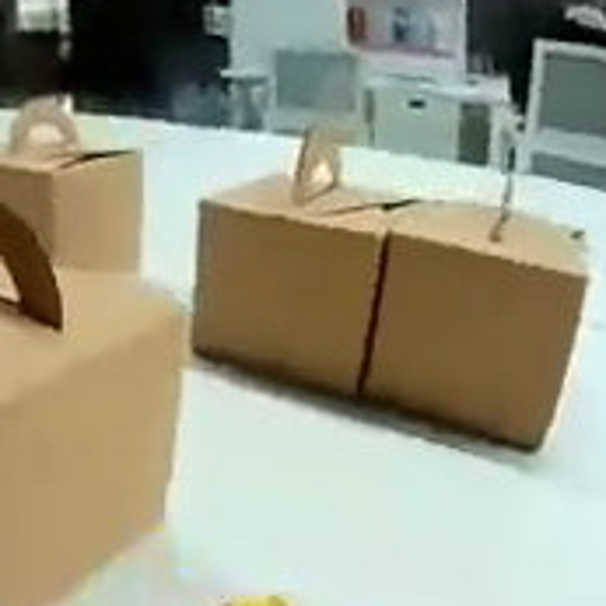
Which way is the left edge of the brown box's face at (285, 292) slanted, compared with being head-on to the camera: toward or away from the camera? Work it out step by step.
Normal (right, down, forward): [-0.36, 0.29, -0.89]
Result: Away from the camera
